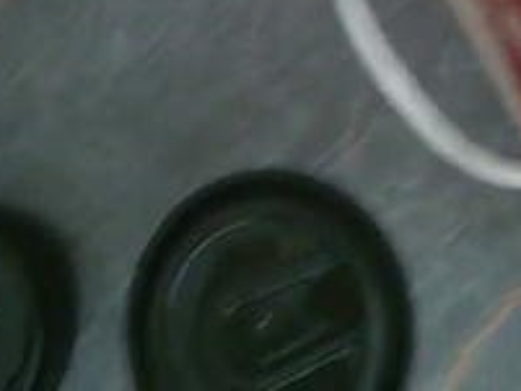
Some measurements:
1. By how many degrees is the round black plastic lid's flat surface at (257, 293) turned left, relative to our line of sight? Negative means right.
9
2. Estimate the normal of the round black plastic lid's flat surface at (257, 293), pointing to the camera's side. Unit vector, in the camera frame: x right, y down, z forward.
(-0.15, -0.04, -0.99)
